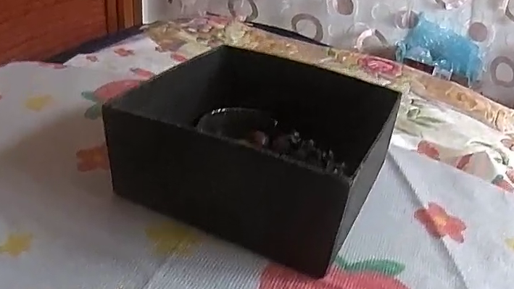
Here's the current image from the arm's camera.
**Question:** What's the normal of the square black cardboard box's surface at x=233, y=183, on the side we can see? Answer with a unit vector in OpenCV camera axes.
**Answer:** x=-0.42, y=0.41, z=-0.81

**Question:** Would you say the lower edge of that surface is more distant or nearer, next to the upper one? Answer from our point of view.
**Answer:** more distant

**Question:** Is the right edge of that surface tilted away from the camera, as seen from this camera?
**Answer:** no

